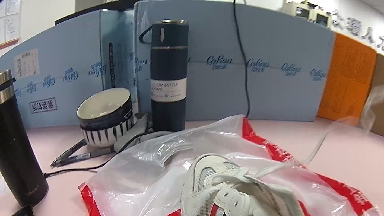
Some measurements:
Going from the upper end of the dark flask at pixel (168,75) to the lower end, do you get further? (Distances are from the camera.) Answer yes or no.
yes
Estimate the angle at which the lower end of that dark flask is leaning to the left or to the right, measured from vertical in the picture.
0 degrees
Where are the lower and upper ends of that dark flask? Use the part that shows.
(169,132) and (169,19)
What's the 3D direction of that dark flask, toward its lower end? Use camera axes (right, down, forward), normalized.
x=-0.01, y=0.94, z=0.35
